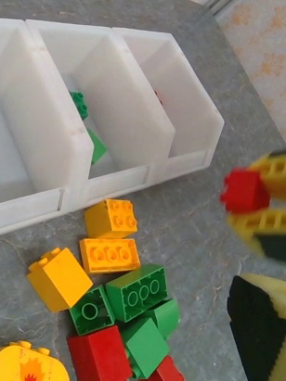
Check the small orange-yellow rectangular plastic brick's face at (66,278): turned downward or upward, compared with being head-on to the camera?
Upward.
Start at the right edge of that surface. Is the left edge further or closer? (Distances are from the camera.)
Closer.
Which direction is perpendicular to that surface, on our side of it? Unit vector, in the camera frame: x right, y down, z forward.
(0.65, -0.39, -0.66)
